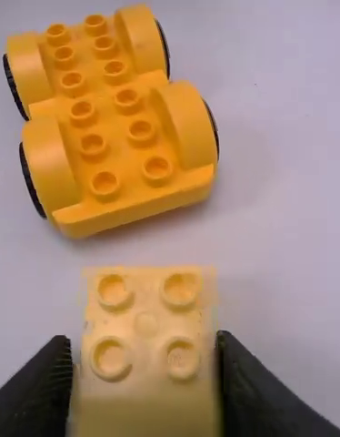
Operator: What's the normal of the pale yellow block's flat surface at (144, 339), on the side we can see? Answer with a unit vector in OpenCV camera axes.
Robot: x=0.02, y=-0.42, z=-0.91
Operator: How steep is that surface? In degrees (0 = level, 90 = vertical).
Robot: 5 degrees
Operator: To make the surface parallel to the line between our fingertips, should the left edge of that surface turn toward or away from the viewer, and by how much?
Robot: turn it toward the viewer by 2 degrees
